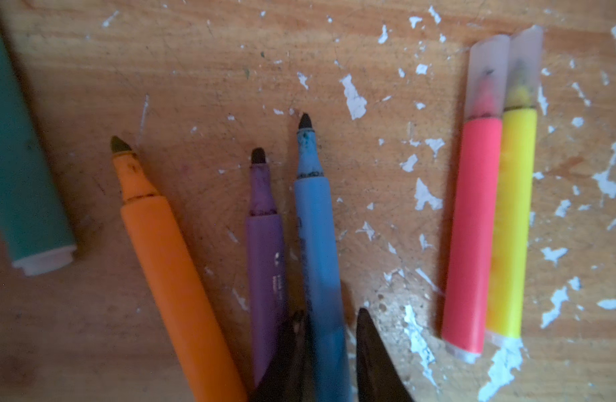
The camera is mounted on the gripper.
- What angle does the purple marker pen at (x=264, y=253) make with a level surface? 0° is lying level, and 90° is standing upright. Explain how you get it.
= Ends: upper (x=261, y=147); lower (x=268, y=382)
Axis, lower to upper (right, down, forward): (-0.06, -0.99, 0.10)
Up: (0.02, -0.01, -1.00)
Result: 5°.
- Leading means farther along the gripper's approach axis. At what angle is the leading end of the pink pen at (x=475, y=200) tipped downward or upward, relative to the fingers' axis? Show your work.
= Ends: upper (x=490, y=37); lower (x=460, y=359)
Axis, lower to upper (right, down, forward): (0.14, -0.99, 0.02)
Fingers: (0.06, -0.48, 0.88)
Result: Up by 60°.
